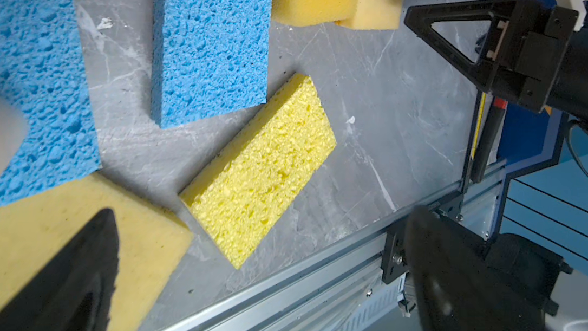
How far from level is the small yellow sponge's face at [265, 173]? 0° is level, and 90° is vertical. 1 degree
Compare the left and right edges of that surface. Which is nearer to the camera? Left
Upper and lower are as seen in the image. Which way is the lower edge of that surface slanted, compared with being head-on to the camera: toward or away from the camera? Away
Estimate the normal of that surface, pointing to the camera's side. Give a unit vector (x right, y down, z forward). [0.68, 0.41, -0.61]
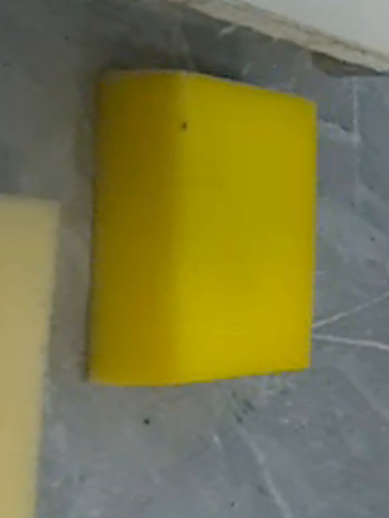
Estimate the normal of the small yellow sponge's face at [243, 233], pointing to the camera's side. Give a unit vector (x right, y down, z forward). [0.80, 0.02, -0.60]
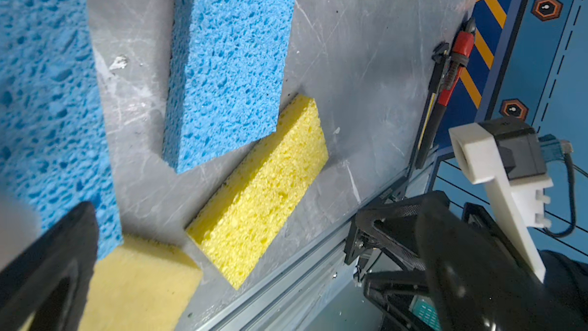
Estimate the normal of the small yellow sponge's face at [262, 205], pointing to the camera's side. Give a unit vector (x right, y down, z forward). [0.77, 0.46, -0.45]
